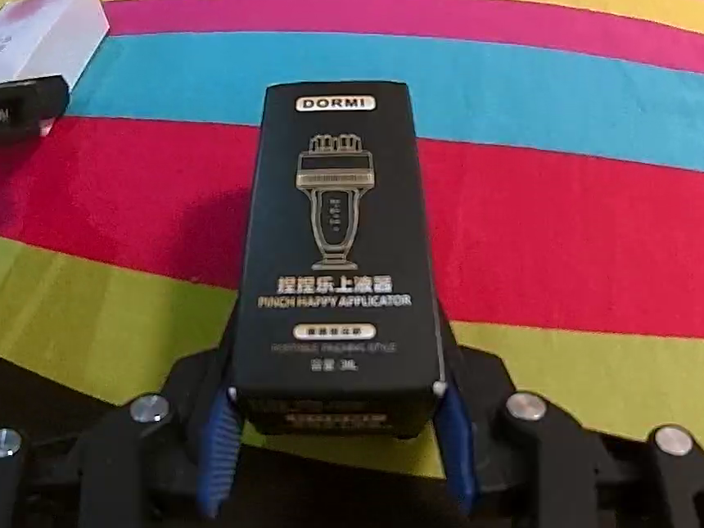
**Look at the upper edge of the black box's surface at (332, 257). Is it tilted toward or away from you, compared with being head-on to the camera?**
Away

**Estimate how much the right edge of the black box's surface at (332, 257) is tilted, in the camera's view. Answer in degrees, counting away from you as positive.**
-5

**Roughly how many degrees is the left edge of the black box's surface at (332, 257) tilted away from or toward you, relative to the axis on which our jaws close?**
4 degrees away

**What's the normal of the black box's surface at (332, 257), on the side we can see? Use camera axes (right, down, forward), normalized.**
[-0.04, -0.48, -0.88]

